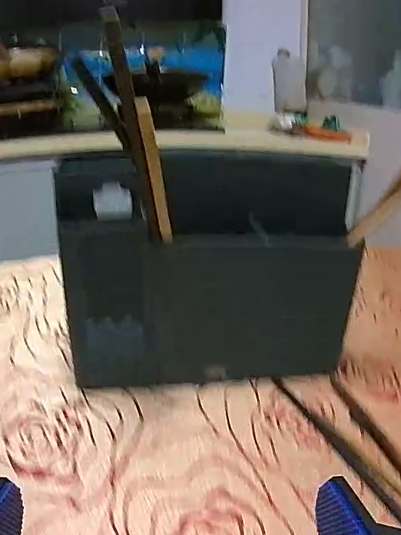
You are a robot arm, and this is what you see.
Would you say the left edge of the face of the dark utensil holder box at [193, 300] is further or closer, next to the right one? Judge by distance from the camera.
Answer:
closer
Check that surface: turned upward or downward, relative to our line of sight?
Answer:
downward
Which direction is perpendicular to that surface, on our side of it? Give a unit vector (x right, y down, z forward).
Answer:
[0.17, 0.39, -0.91]
